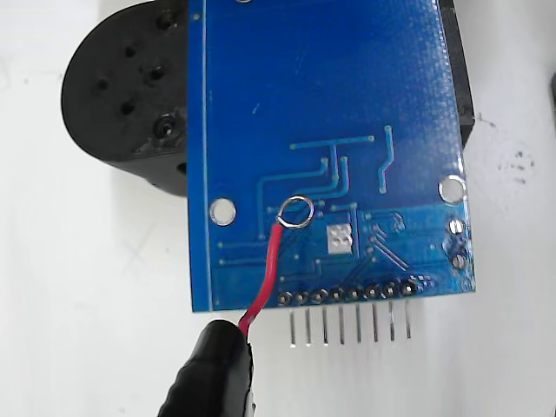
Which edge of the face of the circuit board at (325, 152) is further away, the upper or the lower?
Upper.

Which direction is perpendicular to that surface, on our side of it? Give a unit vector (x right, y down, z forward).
[-0.19, -0.12, -0.97]

